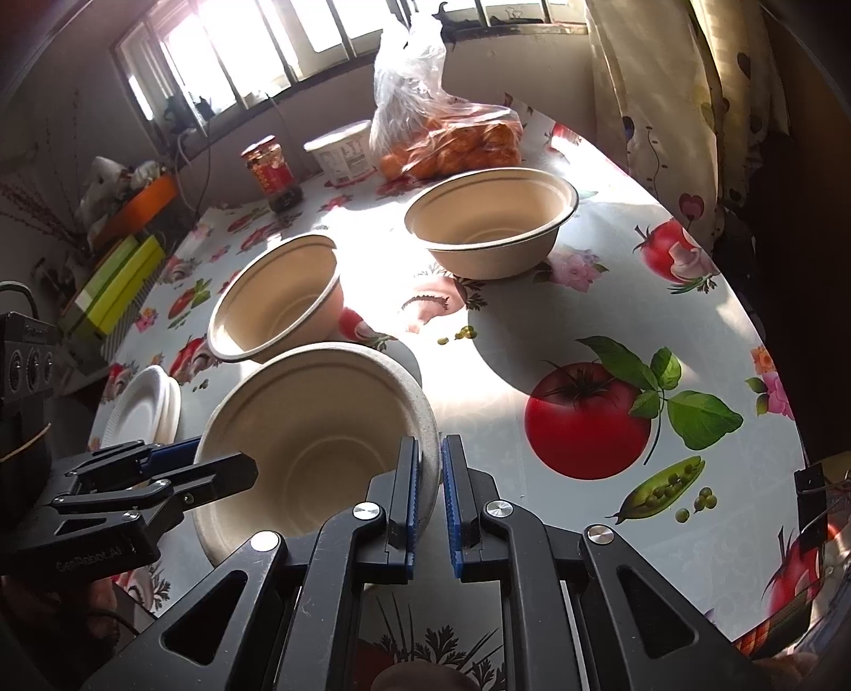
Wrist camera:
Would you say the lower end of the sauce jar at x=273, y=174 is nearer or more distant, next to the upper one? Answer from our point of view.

More distant

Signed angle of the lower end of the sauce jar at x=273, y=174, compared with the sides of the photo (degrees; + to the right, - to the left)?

26

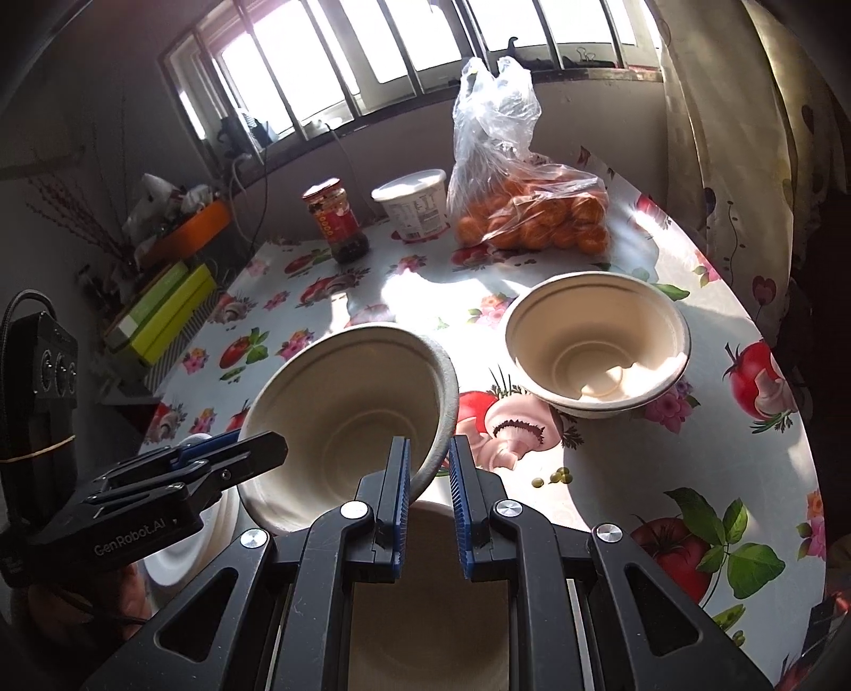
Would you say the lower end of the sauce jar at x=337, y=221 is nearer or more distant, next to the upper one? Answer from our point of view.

More distant

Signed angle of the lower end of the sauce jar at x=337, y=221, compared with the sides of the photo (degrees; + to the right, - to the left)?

25

